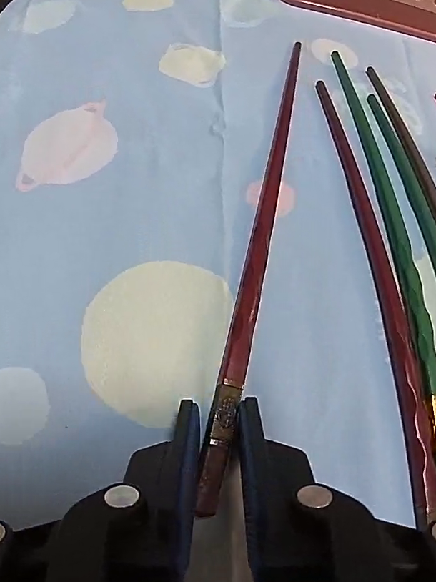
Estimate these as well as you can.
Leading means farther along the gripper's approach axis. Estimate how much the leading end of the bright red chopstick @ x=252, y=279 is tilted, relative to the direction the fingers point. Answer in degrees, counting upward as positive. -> 46
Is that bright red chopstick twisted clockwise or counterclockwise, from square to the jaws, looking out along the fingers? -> CW
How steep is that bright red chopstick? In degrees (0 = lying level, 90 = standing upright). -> 0°
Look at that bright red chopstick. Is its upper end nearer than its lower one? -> No
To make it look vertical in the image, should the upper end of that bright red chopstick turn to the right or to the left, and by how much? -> Turn it 12° left
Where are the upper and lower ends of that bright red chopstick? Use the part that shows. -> x=297, y=42 and x=199, y=516
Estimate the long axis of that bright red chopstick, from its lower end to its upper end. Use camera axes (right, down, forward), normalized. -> (0.21, -0.85, 0.48)
